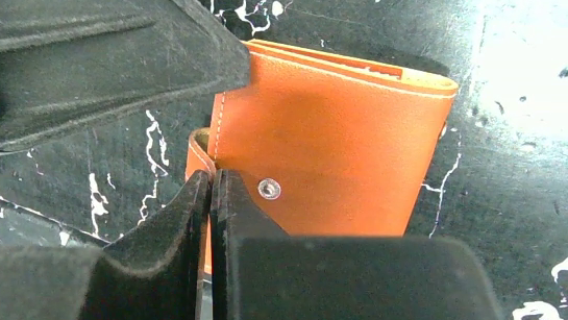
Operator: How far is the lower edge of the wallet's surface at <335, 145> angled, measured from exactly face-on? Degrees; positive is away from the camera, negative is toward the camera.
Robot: 23
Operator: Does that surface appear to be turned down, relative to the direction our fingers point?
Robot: no
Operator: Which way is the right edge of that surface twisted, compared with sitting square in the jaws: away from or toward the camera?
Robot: toward the camera
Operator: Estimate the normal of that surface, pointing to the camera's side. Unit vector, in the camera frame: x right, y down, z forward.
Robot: [-0.12, 0.43, -0.90]
